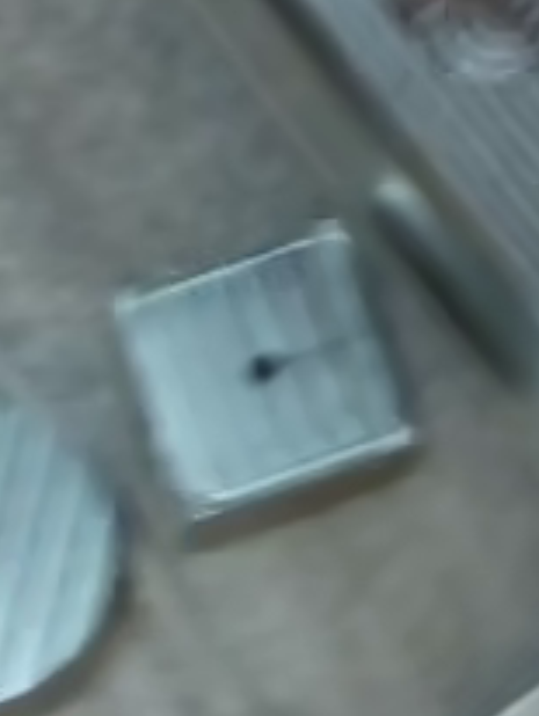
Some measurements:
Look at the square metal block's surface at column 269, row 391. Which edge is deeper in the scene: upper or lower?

The upper edge

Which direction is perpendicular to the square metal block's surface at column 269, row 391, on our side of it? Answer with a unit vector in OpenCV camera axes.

(0.05, -0.30, -0.95)

